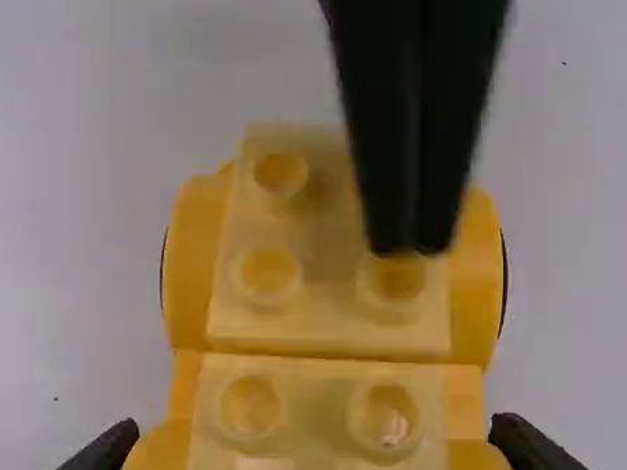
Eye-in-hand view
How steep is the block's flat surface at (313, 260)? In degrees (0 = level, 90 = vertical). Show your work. Normal (right, down, forward): (-0.06, -0.37, -0.93)
Up: (-0.02, -0.50, -0.87)
Result: 8°
